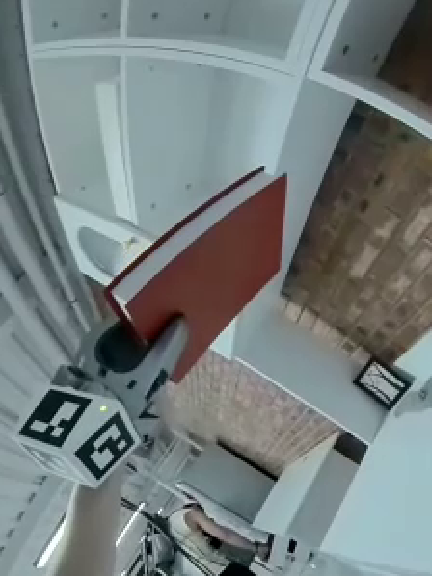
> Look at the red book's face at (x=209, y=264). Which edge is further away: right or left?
the right edge
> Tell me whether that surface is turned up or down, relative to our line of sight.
down
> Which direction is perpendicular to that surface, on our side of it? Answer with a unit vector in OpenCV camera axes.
[0.73, 0.39, -0.56]
